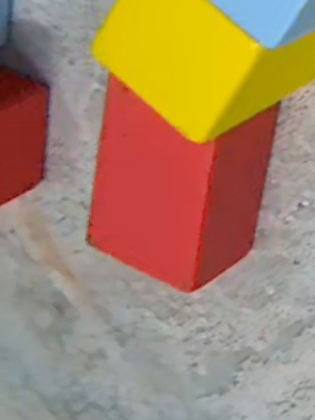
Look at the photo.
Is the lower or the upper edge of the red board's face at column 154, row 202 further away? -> Lower
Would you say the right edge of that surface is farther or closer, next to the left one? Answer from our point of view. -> Closer
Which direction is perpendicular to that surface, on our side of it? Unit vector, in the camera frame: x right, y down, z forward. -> (-0.70, 0.48, -0.53)
